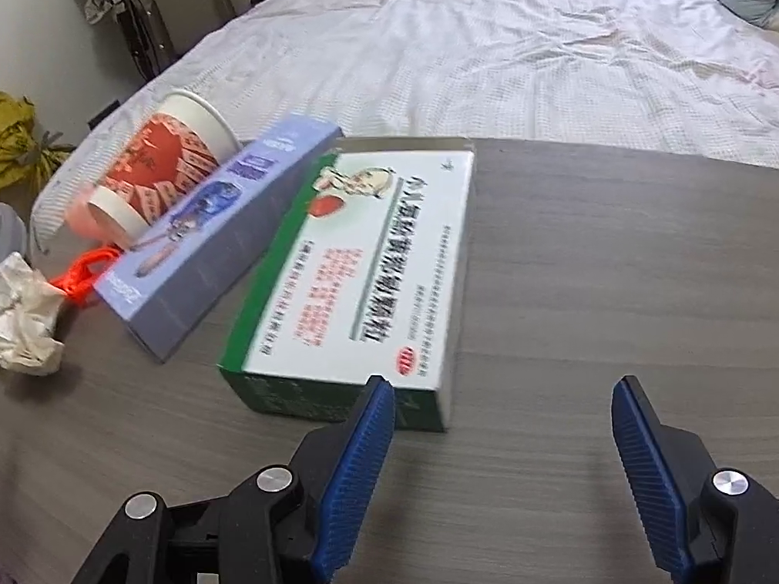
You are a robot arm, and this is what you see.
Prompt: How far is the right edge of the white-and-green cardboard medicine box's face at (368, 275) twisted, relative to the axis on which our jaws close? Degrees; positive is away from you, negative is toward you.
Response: 0

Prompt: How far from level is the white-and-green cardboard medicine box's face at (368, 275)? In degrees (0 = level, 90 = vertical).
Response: 1 degree

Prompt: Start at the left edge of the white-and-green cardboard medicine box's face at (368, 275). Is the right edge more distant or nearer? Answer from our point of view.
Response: Nearer

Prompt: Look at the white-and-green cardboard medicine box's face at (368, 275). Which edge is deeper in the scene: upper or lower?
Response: The upper edge

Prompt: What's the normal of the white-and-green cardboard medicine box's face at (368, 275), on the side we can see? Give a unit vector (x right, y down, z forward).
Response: x=-0.18, y=-0.64, z=-0.75

